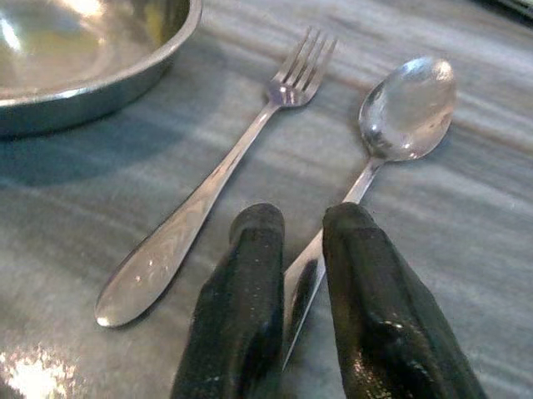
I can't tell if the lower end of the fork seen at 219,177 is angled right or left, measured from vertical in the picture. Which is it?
Left
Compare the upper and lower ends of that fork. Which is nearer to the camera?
Lower
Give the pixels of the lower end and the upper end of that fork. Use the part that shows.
103,326 and 330,34
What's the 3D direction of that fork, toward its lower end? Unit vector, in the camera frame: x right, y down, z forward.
x=-0.44, y=0.70, z=-0.57
